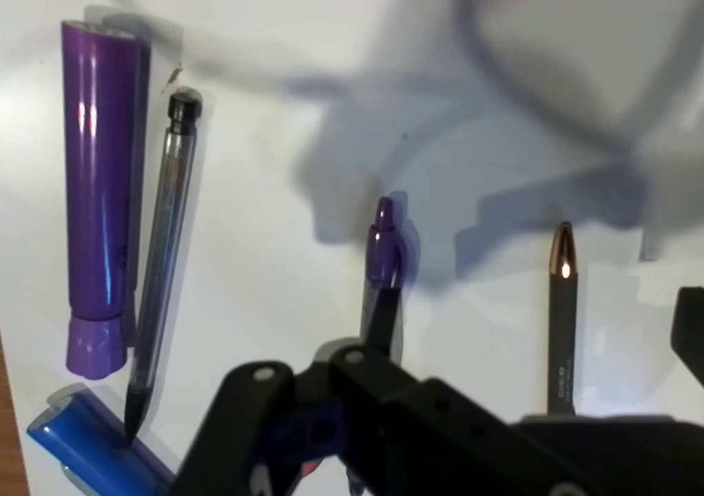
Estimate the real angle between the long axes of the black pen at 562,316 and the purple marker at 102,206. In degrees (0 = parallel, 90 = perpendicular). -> 20°.
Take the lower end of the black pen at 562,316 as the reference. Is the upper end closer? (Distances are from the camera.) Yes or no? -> Yes.
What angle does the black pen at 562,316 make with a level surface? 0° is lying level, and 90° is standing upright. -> 1°.
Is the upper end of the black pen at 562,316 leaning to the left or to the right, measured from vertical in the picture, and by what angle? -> 0°.
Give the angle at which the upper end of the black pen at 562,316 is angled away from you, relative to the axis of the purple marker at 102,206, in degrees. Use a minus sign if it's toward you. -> -7
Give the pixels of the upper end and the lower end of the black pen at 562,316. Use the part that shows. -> 562,222 and 561,415
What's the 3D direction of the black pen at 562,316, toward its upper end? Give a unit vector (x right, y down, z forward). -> x=-0.15, y=-0.92, z=-0.35
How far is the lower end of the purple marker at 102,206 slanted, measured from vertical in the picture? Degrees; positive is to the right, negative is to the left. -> -1
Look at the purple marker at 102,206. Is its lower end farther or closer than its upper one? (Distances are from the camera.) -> Farther.
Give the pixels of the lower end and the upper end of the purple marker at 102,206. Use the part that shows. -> 99,379 and 106,26
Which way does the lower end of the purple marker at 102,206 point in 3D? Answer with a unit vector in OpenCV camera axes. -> x=-0.19, y=0.90, z=0.39
